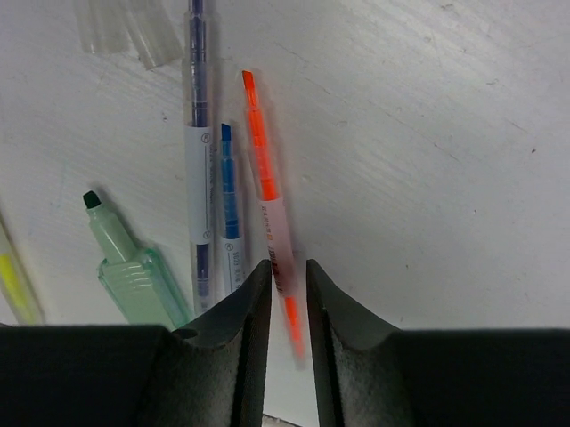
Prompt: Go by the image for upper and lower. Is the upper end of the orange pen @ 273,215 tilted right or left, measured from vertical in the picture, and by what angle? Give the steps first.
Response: Ends: upper 246,71; lower 301,358
Result: Left by 11 degrees

